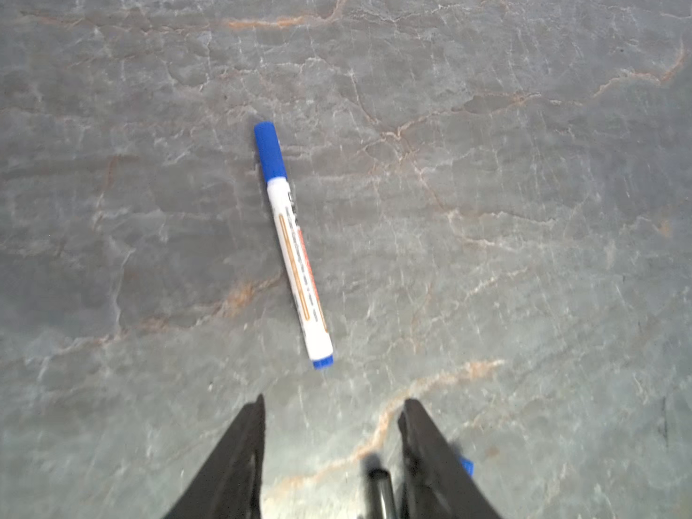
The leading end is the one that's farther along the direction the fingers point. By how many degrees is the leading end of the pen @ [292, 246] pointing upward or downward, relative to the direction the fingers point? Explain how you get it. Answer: Ends: upper [260, 122]; lower [324, 367]
Axis, lower to upper (right, down, forward): x=-0.28, y=-0.96, z=0.04
Fingers: x=-0.07, y=-0.49, z=0.87
Result: 57° upward
